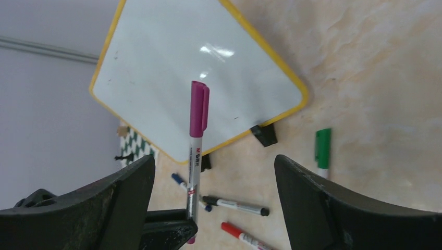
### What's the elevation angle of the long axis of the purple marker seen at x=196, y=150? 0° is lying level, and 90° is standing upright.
7°.

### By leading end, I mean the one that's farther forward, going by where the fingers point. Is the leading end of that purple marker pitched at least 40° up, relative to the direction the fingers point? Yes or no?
Yes.

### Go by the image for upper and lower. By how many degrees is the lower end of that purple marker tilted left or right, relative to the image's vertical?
4° left.

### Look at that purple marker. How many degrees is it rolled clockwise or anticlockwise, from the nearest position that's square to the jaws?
6° clockwise.

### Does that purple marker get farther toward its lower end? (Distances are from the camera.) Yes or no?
Yes.

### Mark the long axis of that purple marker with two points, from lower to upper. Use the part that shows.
x=191, y=223 and x=201, y=81

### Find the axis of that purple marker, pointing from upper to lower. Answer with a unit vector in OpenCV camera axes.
x=-0.10, y=0.96, z=0.27

